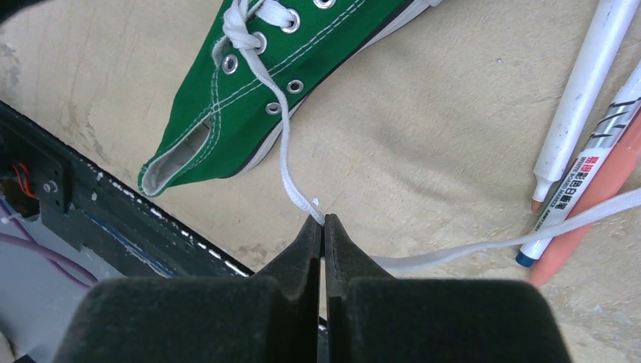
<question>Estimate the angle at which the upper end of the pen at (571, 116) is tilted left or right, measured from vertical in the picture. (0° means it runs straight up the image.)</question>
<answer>Right by 23 degrees.</answer>
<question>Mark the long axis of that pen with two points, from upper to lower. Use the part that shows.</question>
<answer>(622, 0) and (532, 210)</answer>
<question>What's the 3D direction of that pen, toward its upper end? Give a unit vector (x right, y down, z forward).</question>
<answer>(0.10, -0.91, -0.41)</answer>
